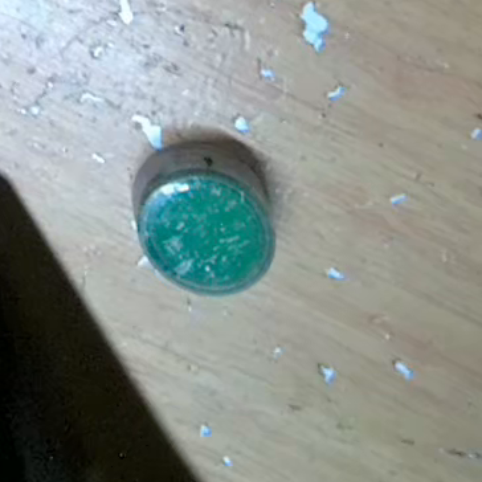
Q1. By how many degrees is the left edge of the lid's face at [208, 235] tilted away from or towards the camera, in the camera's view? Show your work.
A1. Normal (right, down, forward): [0.12, 0.59, -0.80]
Result: 7° towards.

